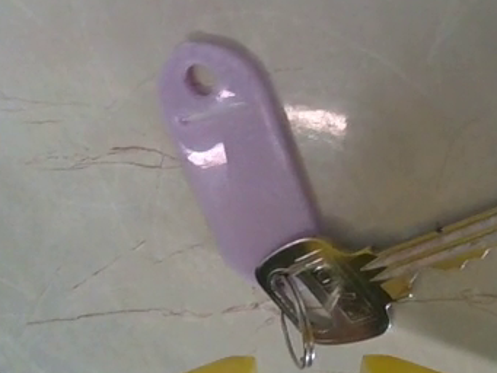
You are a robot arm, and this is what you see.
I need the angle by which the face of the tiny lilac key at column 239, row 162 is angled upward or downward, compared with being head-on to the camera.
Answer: downward by 27 degrees
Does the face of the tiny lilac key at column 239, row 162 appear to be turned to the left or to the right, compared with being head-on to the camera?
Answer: to the left
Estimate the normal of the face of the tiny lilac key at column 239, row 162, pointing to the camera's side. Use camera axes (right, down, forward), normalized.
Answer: (-0.49, 0.43, -0.76)
